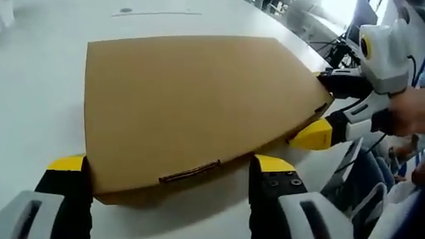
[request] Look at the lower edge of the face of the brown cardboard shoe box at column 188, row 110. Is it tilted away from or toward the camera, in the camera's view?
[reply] toward the camera
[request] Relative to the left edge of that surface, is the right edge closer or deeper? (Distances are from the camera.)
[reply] deeper
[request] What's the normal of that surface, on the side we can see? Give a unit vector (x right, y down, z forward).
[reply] x=0.32, y=-0.53, z=-0.78
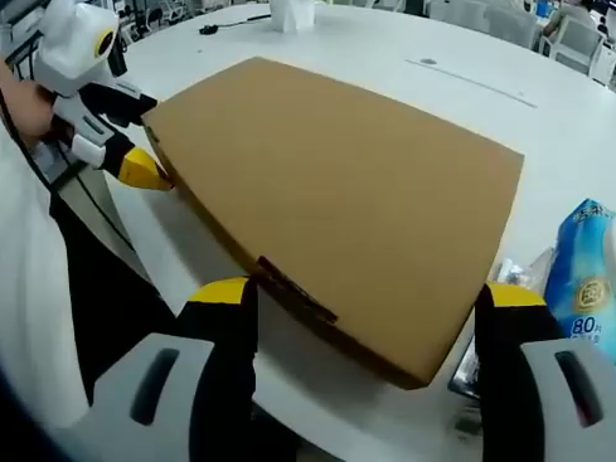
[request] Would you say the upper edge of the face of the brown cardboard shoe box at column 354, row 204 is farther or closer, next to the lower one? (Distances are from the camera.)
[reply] farther
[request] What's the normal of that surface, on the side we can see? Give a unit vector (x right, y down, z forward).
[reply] x=-0.13, y=-0.50, z=-0.86
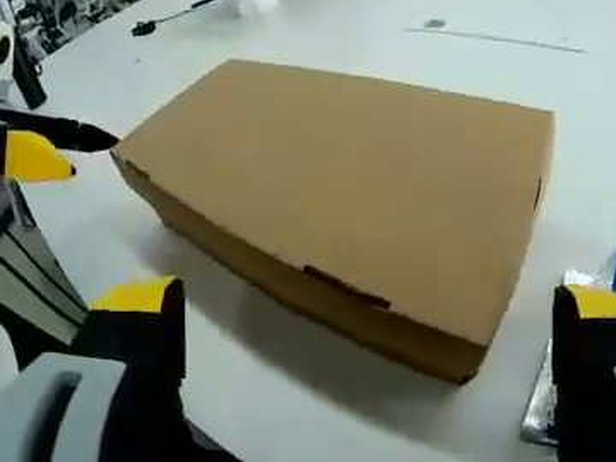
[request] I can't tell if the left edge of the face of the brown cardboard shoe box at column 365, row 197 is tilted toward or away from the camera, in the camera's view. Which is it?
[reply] away from the camera
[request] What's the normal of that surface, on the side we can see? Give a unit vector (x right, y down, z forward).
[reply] x=-0.25, y=-0.59, z=-0.77
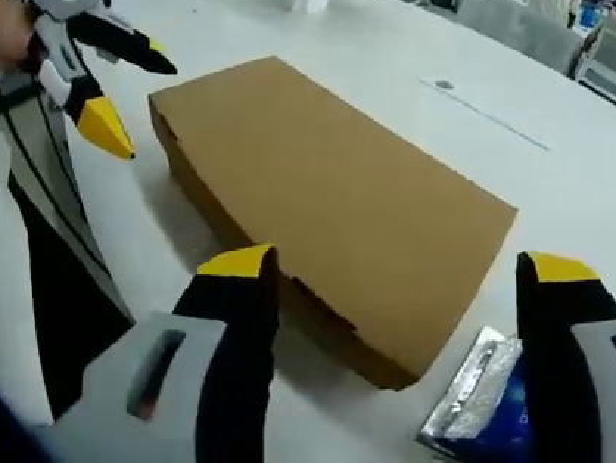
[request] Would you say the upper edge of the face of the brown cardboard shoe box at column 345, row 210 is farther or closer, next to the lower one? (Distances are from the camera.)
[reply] farther
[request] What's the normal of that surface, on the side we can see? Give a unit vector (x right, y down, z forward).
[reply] x=0.05, y=-0.55, z=-0.83
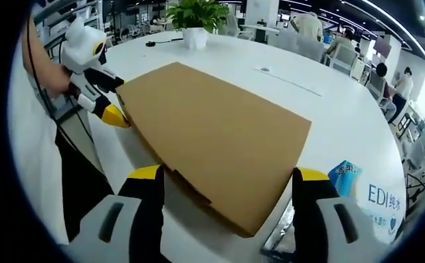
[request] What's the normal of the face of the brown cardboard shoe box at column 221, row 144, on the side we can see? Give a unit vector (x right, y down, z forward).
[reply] x=-0.01, y=-0.65, z=-0.76
